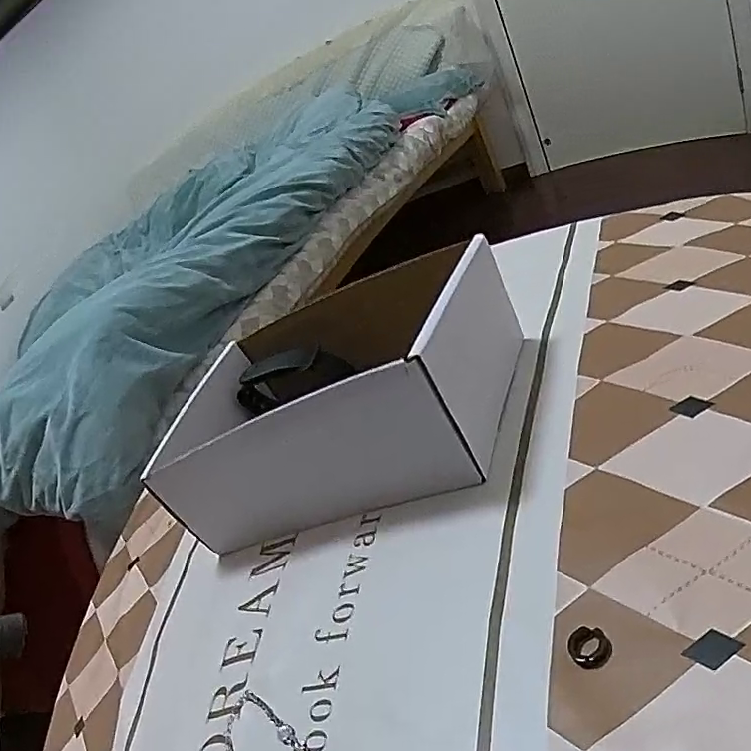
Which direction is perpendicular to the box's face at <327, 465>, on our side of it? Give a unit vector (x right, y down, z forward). [-0.28, 0.59, -0.76]
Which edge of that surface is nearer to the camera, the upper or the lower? upper
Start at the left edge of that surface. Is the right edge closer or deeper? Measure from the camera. closer
